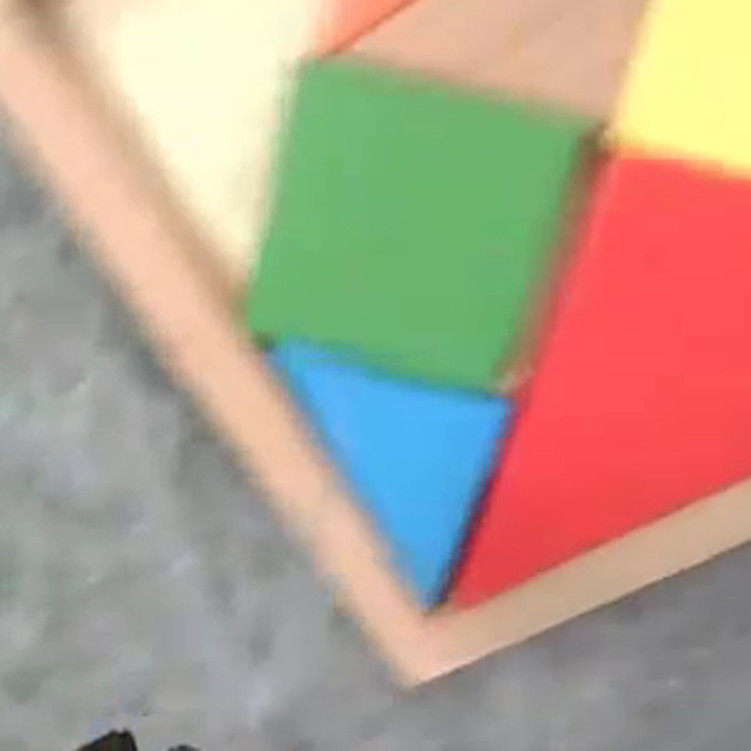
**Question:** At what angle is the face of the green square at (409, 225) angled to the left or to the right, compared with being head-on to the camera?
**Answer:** 2° to the right.

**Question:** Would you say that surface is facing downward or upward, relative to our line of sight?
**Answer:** Downward.

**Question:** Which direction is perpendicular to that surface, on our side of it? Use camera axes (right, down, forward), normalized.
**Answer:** (0.01, 0.34, -0.94)

